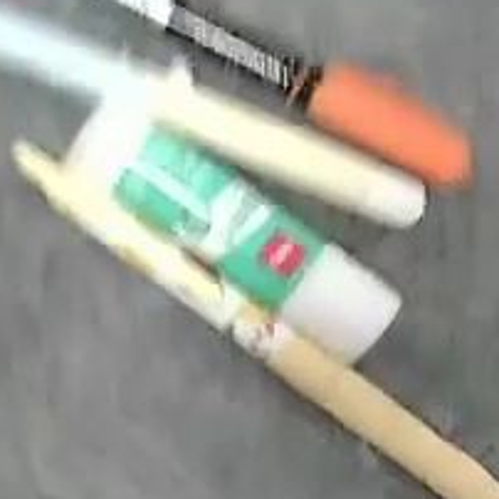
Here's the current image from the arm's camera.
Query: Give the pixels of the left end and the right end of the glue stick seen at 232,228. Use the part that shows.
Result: 84,126 and 383,333
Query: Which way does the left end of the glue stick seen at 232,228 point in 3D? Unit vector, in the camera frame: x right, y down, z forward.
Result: [-0.82, -0.58, 0.02]
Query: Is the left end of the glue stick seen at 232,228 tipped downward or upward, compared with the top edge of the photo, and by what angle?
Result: 35° up
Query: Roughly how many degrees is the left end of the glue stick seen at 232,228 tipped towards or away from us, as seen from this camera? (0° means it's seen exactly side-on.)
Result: 3° away
